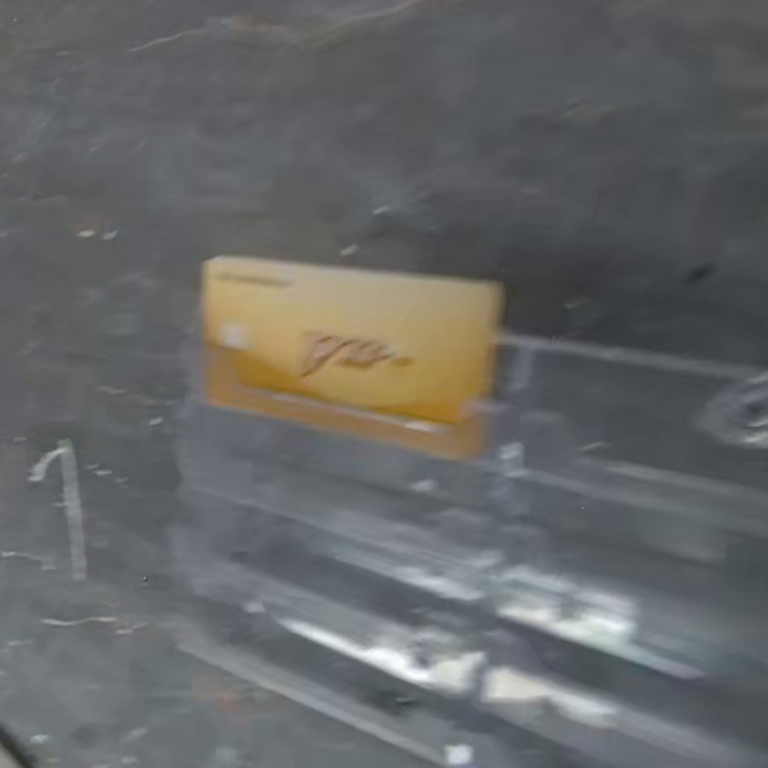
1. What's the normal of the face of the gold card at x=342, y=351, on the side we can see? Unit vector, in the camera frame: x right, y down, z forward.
[-0.31, 0.32, -0.90]
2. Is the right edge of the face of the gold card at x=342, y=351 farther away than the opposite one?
No.
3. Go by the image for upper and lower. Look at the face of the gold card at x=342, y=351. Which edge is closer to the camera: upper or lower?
Upper.
